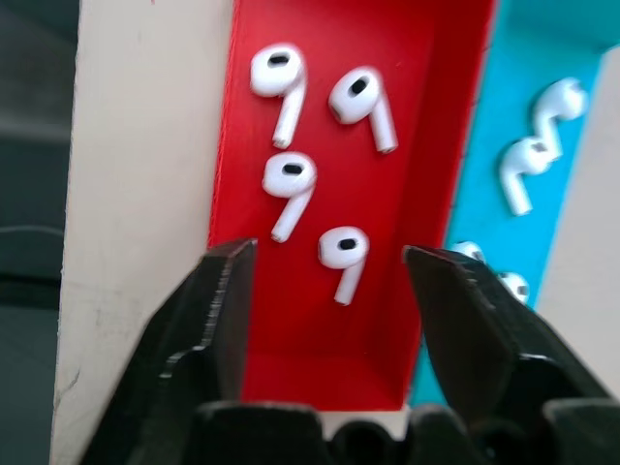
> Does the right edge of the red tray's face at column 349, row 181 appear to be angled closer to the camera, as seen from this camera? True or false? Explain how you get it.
Normal (right, down, forward): [0.20, 0.21, -0.96]
Result: false
